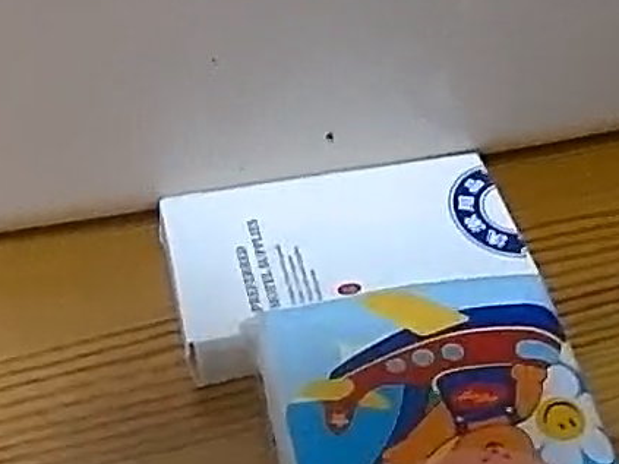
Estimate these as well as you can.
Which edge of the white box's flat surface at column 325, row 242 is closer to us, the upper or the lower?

lower

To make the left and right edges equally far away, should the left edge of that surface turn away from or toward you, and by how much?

turn it away from me by 4°

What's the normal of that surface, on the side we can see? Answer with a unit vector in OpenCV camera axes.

(0.05, -0.61, -0.79)

